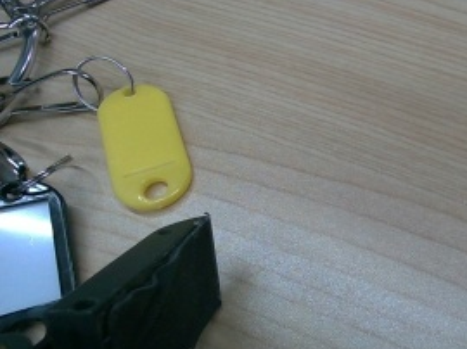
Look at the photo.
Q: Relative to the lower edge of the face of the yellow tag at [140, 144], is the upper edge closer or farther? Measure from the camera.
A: Farther.
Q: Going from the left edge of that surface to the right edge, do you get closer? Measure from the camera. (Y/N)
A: Y
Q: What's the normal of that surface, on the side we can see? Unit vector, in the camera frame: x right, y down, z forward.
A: [-0.25, -0.52, -0.82]
